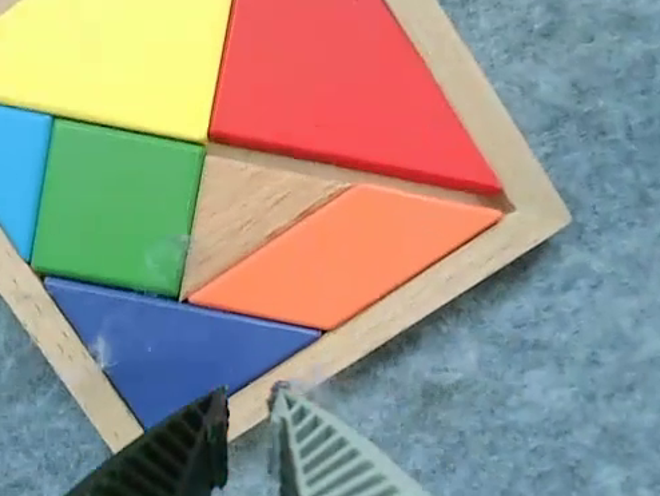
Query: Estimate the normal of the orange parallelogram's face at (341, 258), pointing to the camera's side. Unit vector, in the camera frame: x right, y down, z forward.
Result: [0.13, -0.01, -0.99]
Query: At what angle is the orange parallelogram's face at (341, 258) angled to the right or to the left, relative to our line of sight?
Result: Right by 8°
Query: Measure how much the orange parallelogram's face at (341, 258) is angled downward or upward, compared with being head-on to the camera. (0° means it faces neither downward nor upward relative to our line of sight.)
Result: 0°
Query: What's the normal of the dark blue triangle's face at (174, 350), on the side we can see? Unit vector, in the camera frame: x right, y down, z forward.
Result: [0.13, 0.05, -0.99]
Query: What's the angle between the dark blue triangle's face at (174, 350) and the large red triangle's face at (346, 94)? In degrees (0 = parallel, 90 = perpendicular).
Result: 5°
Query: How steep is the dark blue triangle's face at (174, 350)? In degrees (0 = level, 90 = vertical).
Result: 4°
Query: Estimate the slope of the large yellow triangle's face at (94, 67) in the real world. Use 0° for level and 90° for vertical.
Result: 1°
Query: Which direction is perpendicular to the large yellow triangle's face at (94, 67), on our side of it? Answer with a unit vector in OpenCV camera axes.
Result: [0.11, -0.03, -0.99]
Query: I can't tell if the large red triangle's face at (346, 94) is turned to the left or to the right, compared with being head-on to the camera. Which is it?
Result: Right
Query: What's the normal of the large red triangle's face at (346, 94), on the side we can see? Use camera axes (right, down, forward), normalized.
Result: [0.13, -0.04, -0.99]
